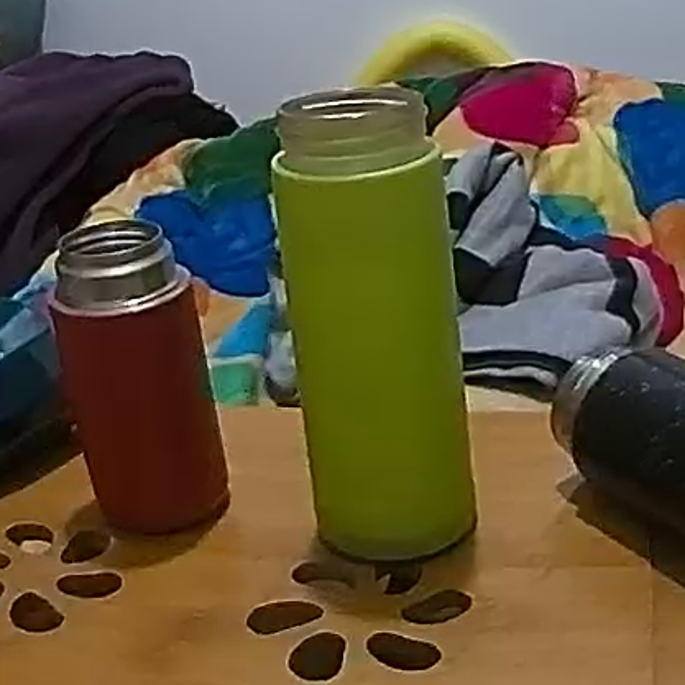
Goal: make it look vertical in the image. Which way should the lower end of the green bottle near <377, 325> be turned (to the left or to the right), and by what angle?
Turn it left by 8°.

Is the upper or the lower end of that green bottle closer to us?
Upper.

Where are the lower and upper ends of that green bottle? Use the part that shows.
<410, 559> and <346, 89>

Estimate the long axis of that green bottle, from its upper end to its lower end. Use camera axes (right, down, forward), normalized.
[0.13, 0.90, 0.41]

